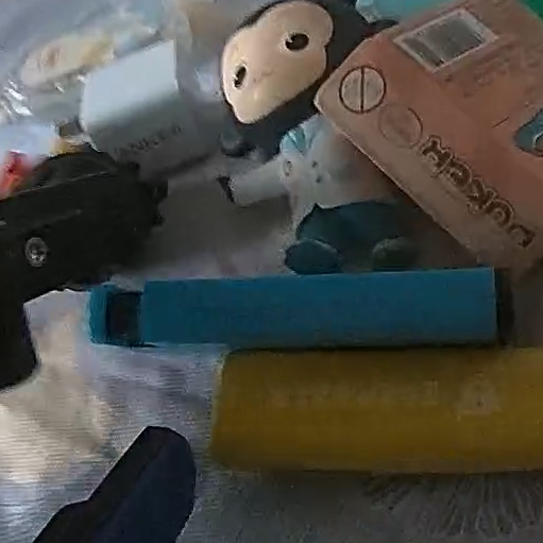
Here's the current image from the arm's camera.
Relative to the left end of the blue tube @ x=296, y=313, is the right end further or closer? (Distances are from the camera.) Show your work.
Ends: right x=507, y=306; left x=87, y=315
Axis, left to right (right, down, forward): [0.94, -0.04, -0.33]
Result: closer

